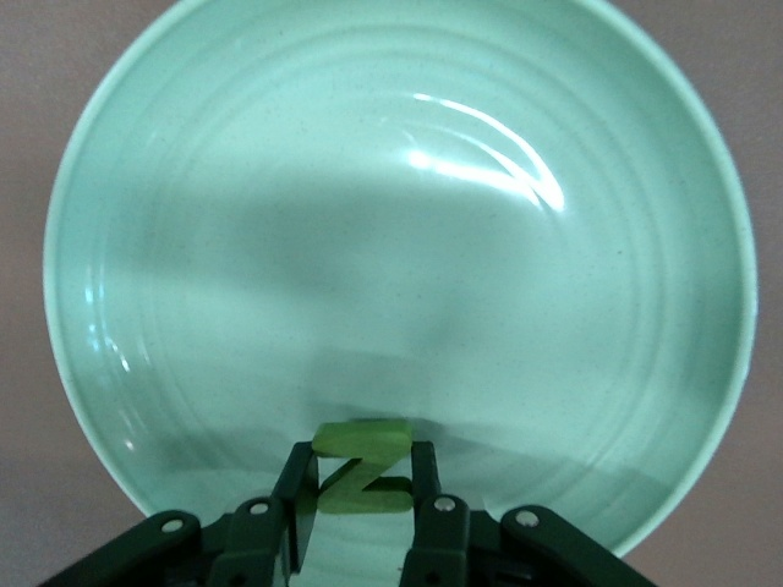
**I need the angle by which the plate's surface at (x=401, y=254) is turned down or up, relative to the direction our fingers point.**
Down by 6 degrees

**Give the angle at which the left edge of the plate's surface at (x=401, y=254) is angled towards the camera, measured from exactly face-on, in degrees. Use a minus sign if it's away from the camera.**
-5

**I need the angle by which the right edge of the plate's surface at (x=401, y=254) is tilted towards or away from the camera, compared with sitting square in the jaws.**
Towards by 6 degrees

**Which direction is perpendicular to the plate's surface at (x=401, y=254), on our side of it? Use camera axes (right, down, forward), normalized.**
[-0.11, 0.22, -0.97]

